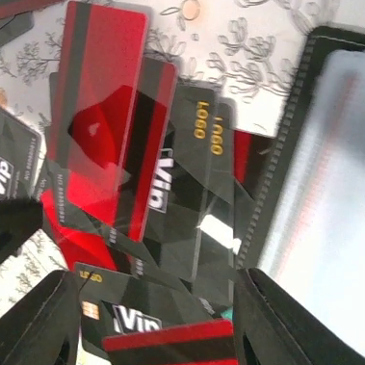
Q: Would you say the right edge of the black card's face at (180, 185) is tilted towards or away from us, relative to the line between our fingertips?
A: towards
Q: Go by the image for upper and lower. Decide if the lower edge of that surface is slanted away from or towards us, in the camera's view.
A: away
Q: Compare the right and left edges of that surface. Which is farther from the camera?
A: left
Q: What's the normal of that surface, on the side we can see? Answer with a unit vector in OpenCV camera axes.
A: [-0.53, 0.19, -0.83]
